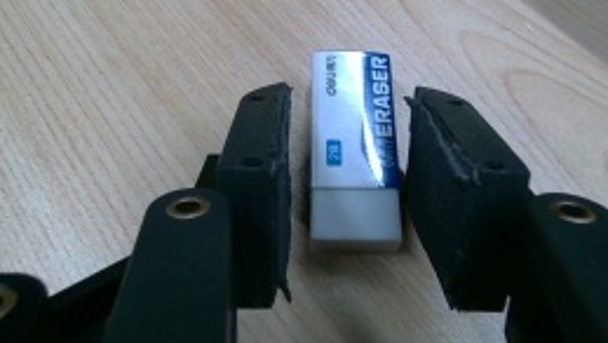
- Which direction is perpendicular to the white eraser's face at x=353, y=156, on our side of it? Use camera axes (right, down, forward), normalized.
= (0.02, -0.33, -0.94)
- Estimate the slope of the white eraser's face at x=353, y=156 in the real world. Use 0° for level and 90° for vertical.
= 5 degrees.
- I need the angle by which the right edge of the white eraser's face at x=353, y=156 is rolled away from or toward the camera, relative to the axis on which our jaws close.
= 1 degree away.
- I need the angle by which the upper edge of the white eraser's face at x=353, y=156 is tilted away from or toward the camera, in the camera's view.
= 21 degrees away.
